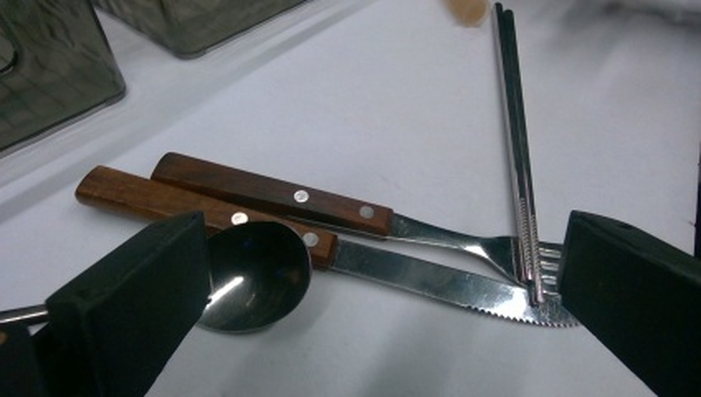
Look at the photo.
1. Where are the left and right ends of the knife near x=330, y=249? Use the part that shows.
x=83, y=172 and x=576, y=323
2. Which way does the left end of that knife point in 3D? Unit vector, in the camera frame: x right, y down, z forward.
(-0.96, -0.29, -0.02)
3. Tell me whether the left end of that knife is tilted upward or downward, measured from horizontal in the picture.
up
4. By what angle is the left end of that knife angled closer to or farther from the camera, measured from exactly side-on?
closer by 1°
